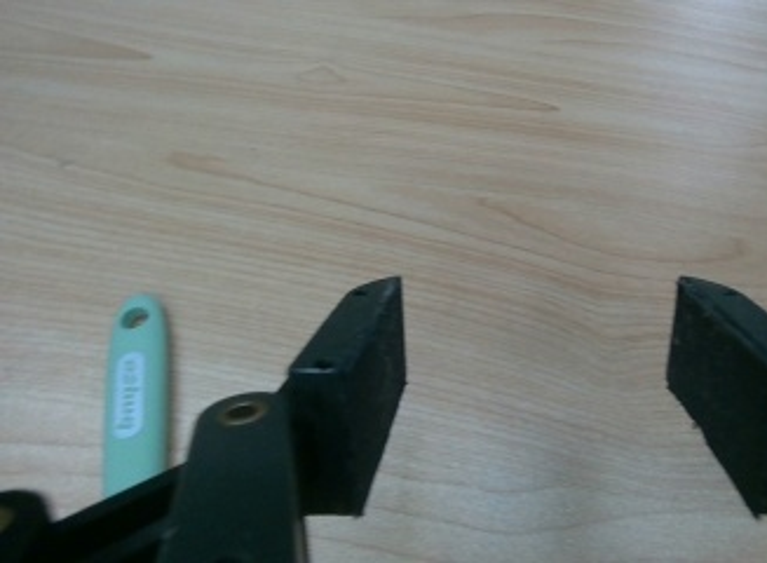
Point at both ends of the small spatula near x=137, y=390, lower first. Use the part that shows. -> x=134, y=491 and x=141, y=294
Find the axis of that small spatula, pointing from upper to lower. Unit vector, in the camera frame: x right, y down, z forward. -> (0.20, 0.81, -0.56)
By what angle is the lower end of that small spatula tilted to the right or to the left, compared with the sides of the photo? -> to the left by 2°
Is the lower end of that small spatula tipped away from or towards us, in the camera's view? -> towards us
